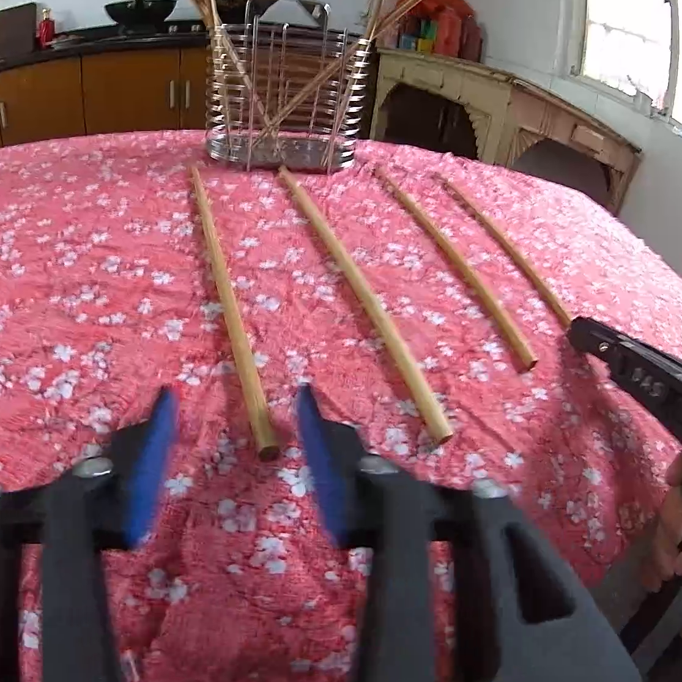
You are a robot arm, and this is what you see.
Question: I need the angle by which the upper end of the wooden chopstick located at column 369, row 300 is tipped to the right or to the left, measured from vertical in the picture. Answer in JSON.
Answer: {"direction": "left", "degrees": 32}

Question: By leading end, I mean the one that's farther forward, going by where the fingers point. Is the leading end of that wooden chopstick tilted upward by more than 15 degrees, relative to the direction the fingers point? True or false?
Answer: True.

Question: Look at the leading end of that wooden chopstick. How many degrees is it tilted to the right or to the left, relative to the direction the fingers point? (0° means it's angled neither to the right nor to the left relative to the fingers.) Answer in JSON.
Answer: {"direction": "left", "degrees": 9}

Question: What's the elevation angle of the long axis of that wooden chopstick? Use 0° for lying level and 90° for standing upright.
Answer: 0 degrees.

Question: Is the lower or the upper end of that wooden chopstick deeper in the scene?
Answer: The upper end.

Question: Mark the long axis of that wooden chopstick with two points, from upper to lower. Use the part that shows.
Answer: column 279, row 168 and column 446, row 439

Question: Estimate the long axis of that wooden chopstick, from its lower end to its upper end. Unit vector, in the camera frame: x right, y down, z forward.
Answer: (-0.34, -0.70, 0.63)

